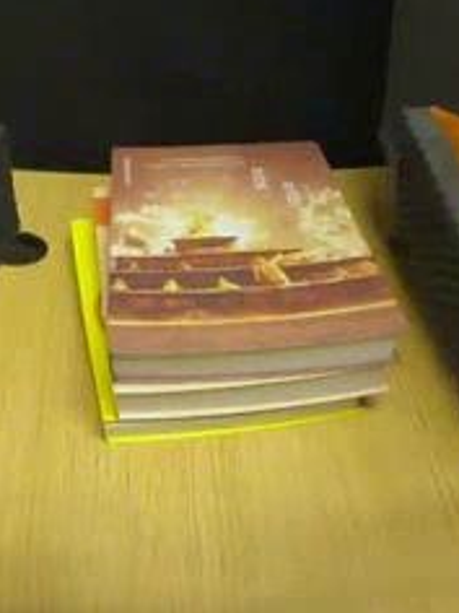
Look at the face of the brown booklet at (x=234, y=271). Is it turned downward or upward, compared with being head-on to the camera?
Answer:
Up
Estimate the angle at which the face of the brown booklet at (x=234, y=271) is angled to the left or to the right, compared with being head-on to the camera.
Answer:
Right by 3°
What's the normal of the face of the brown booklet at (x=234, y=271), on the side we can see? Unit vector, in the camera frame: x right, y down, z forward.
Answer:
[0.03, -0.70, -0.71]
